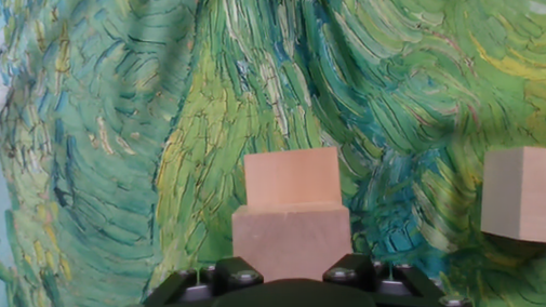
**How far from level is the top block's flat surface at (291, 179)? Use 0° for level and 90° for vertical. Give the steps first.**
Normal (right, down, forward): [-0.06, -0.18, -0.98]
Up: [0.01, -0.04, -1.00]
Result: 9 degrees

